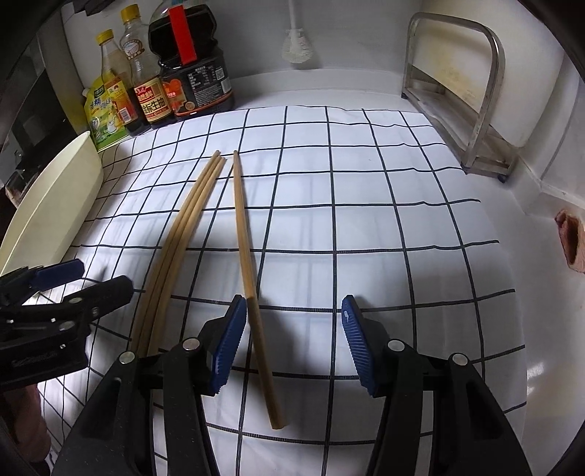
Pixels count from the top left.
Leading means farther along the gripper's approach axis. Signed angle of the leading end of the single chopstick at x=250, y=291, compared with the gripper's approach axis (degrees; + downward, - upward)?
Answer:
-43
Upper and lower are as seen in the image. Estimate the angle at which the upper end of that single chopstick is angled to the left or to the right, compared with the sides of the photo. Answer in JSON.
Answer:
{"direction": "left", "degrees": 8}
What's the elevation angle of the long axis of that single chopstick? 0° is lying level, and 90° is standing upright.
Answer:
1°
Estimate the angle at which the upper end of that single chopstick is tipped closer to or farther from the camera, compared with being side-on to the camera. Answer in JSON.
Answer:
{"direction": "farther", "degrees": 36}
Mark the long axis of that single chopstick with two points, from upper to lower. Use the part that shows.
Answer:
x=237, y=150 and x=277, y=429
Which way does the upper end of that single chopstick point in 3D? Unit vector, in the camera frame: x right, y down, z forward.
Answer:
x=-0.21, y=-0.80, z=0.57
